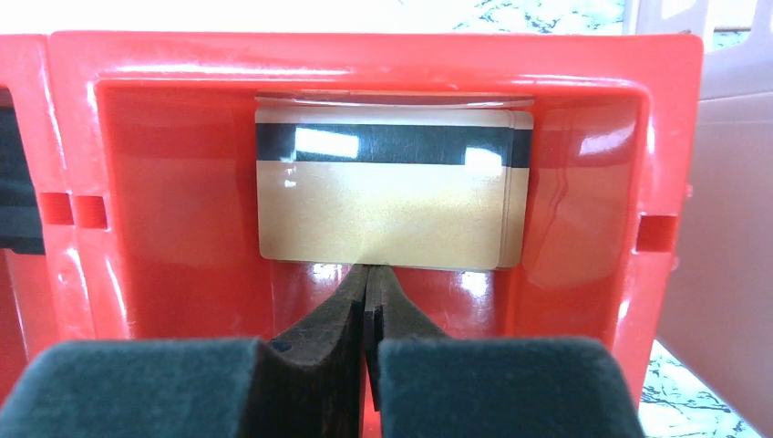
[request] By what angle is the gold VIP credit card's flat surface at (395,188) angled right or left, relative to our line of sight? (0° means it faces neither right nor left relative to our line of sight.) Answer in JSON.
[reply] {"direction": "left", "degrees": 5}
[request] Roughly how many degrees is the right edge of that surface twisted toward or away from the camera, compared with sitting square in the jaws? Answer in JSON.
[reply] {"direction": "toward", "degrees": 6}
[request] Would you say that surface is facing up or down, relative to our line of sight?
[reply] down
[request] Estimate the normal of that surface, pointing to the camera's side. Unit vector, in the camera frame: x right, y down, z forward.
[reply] x=-0.10, y=0.24, z=-0.97
